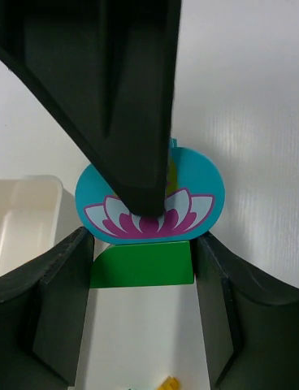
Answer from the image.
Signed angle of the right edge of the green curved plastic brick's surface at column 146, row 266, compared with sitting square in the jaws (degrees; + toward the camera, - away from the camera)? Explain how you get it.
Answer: Normal (right, down, forward): [-0.14, 0.16, -0.98]
Line between the fingertips: [1.00, -0.01, -0.02]
Result: 7
